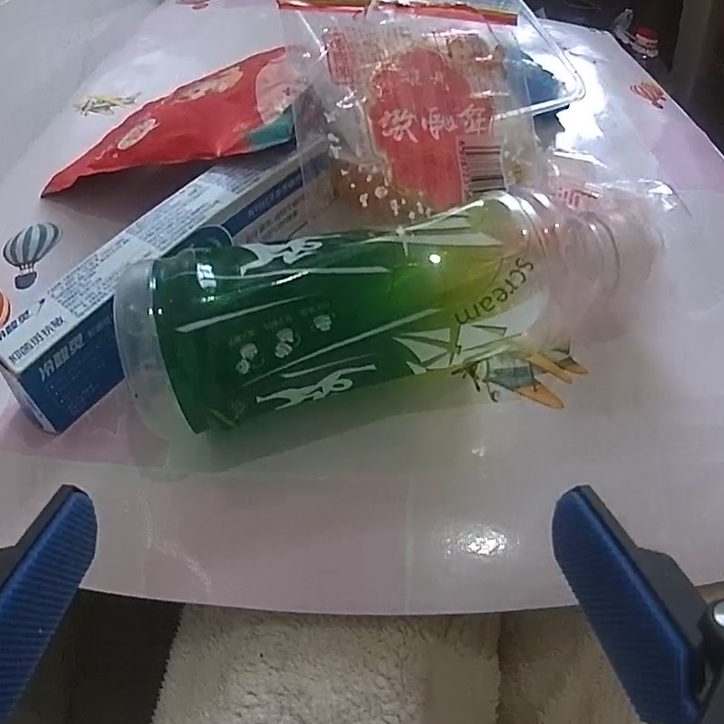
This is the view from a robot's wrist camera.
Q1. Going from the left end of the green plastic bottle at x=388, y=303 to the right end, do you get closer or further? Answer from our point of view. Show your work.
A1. Ends: right x=653, y=245; left x=122, y=365
Axis, left to right (right, down, forward): (0.95, -0.23, 0.19)
Result: Further

